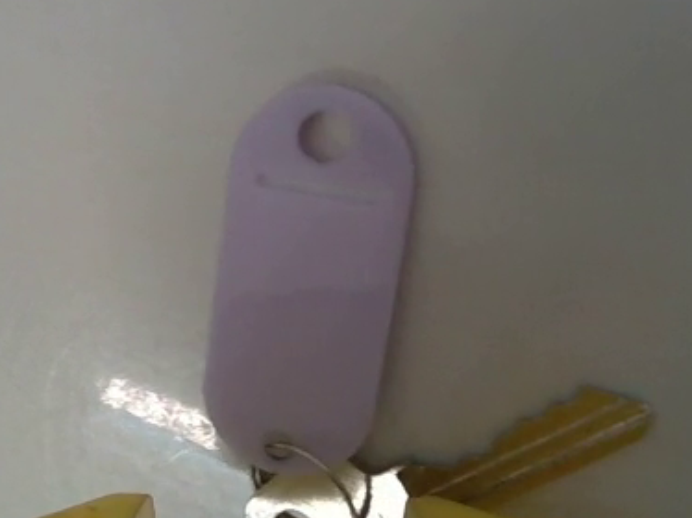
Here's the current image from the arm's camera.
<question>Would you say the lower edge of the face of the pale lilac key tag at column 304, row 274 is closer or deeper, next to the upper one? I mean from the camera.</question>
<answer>deeper</answer>
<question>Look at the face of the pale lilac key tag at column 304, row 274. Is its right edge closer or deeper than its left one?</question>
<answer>closer</answer>
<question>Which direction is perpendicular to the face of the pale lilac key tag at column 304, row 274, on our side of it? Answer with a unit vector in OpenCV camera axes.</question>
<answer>(-0.29, 0.22, -0.93)</answer>
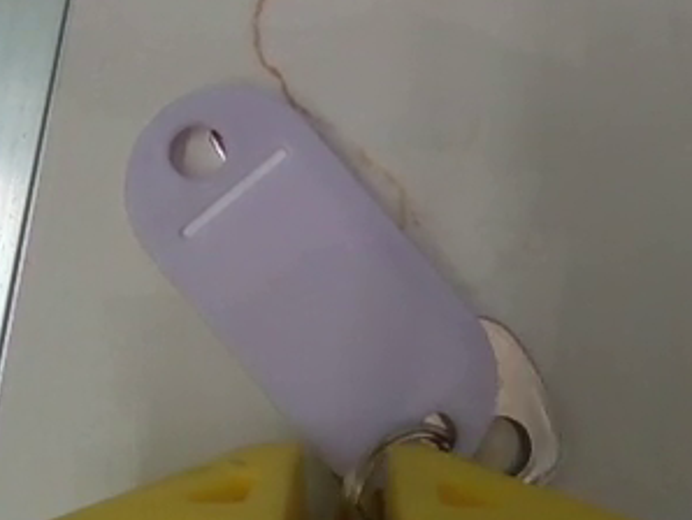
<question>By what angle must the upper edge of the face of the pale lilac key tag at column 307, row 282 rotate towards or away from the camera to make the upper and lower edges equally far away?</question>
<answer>turn it 2° towards the camera</answer>
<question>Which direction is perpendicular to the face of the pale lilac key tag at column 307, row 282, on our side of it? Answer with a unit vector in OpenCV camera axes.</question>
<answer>(0.10, -0.06, -0.99)</answer>
